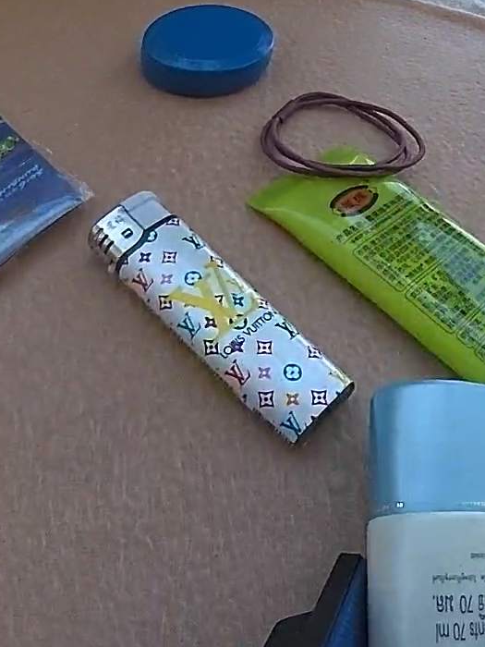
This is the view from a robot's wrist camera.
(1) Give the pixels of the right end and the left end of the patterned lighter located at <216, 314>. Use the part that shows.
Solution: <328, 420> and <110, 205>
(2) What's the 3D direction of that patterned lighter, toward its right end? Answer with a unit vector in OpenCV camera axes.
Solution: (0.69, 0.65, -0.32)
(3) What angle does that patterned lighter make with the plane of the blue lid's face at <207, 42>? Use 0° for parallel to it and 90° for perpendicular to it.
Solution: 1 degree
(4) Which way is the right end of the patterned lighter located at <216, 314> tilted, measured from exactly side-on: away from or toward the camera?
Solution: Toward
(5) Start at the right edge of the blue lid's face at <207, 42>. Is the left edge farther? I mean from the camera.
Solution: No
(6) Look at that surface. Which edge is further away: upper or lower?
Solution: Upper
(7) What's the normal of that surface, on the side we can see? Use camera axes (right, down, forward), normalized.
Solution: (0.08, -0.48, -0.87)
